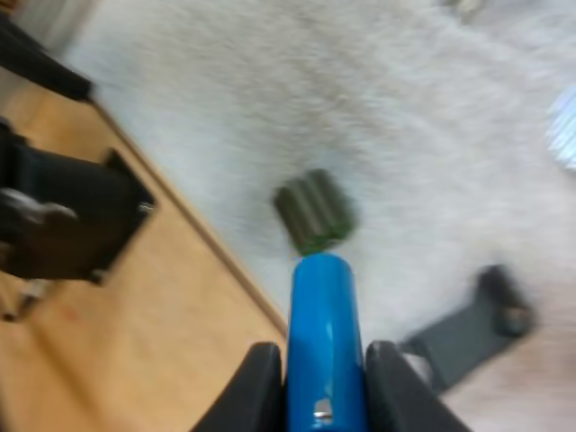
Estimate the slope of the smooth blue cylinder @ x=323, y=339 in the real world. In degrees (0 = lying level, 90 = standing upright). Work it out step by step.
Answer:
Ends: upper x=323, y=254; lower x=323, y=431
Axis, lower to upper (right, down, forward): [0.06, -0.47, 0.88]
Up: [-0.53, -0.13, -0.84]
Result: 45 deg.
